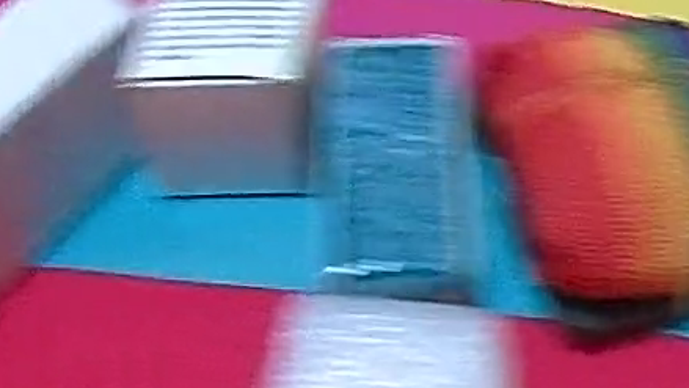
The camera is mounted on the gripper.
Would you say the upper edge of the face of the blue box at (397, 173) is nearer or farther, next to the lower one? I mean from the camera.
farther
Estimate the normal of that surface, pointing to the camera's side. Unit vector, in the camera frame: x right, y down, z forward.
x=-0.12, y=-0.64, z=-0.76
